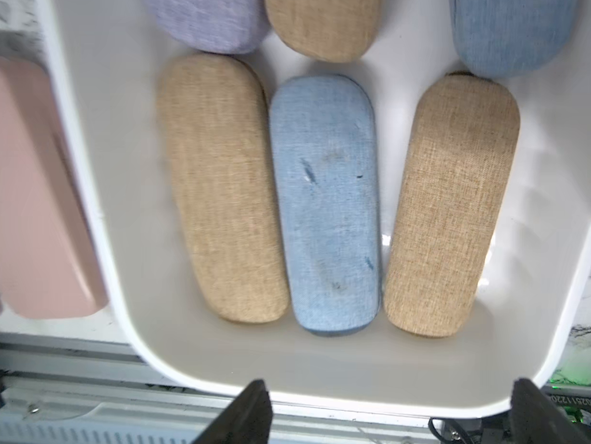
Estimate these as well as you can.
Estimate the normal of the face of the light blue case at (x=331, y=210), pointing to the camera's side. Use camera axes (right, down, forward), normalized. x=-0.11, y=0.30, z=-0.95
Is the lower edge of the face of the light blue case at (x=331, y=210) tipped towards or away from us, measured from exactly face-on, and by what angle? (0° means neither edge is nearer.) 15 degrees away from us
